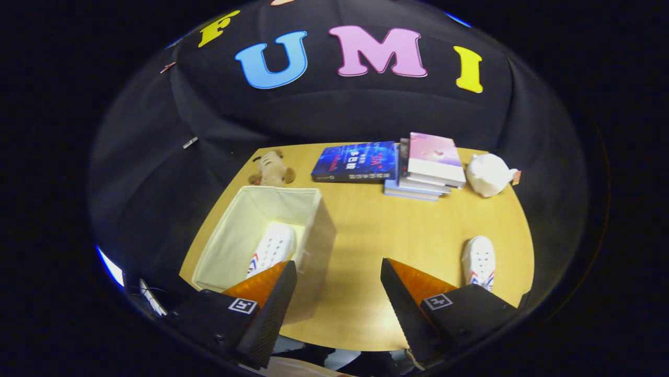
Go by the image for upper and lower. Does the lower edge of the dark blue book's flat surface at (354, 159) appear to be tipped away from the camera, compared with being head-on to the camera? No.
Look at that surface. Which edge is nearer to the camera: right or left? Right.
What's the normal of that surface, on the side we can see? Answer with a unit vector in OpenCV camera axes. (-0.30, -0.67, -0.68)
